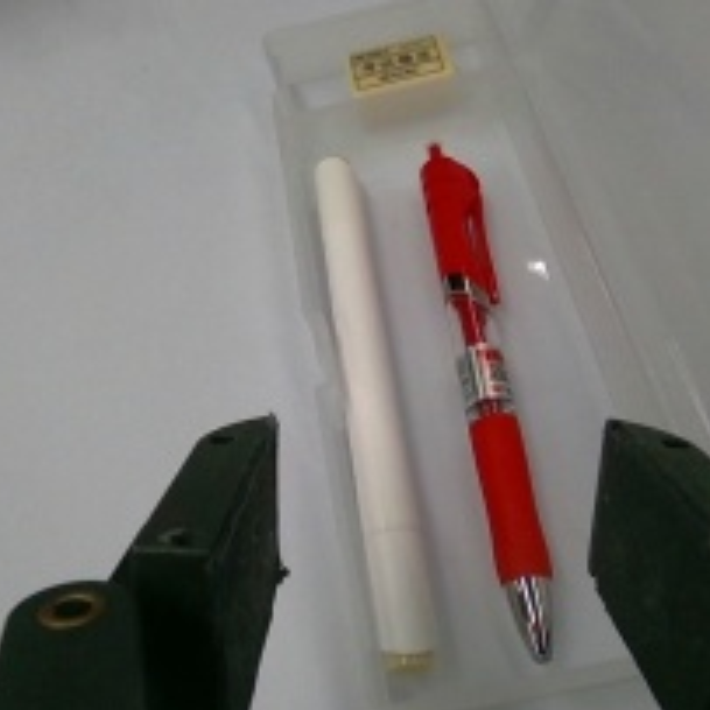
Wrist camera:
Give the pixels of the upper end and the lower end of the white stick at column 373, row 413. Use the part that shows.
column 332, row 158 and column 414, row 668
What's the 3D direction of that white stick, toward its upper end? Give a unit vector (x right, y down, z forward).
[-0.13, -0.81, 0.57]
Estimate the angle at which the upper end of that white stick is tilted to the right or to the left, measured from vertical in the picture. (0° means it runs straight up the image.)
9 degrees left
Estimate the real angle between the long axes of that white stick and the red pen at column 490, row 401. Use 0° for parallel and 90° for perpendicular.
3 degrees
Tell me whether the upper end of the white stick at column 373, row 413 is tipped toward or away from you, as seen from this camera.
away
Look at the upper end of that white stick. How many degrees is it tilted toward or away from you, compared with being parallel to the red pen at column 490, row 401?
0 degrees
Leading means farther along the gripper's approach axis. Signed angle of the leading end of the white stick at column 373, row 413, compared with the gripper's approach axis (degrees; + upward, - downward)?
43
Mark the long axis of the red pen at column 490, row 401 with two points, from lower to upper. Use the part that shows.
column 538, row 660 and column 442, row 142
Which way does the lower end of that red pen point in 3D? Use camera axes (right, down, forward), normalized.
[0.07, 0.82, -0.57]
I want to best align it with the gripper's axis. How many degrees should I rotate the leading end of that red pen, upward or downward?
turn it 43 degrees down
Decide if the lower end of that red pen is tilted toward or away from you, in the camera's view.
toward
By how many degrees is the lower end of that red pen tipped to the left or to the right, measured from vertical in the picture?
10 degrees right
